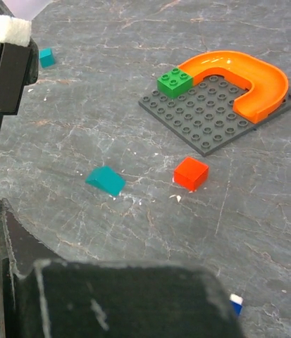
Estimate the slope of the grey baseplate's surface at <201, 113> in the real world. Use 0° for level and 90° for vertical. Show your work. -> Normal (right, down, forward): x=-0.08, y=-0.53, z=-0.84
Up: x=-0.06, y=-0.55, z=-0.84
Result: 1 deg
